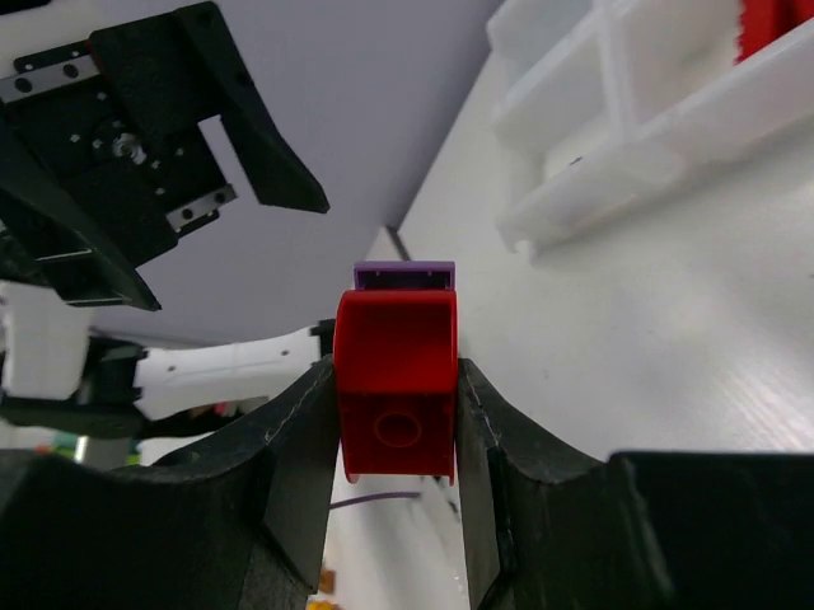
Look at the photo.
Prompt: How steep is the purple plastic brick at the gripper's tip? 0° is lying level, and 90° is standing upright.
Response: 59°.

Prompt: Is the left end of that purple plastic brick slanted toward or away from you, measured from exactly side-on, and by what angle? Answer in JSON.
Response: {"direction": "away", "degrees": 1}

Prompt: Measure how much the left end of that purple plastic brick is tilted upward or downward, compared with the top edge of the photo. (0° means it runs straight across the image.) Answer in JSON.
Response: {"direction": "up", "degrees": 1}

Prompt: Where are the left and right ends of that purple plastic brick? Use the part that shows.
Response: (354, 275) and (454, 277)

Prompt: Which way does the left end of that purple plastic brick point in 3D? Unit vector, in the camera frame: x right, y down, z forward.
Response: (-1.00, -0.02, 0.01)

